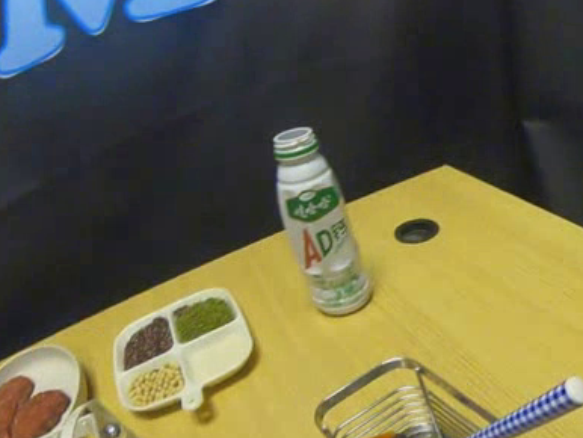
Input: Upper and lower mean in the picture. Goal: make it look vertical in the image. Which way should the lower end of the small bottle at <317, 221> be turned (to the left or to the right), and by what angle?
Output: turn it 18° to the left
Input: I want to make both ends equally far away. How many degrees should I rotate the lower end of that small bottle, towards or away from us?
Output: turn it 23° towards us
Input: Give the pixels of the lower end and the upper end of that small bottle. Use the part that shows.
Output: <351, 312> and <290, 128>
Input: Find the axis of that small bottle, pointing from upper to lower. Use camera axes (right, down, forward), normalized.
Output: (0.29, 0.89, 0.35)
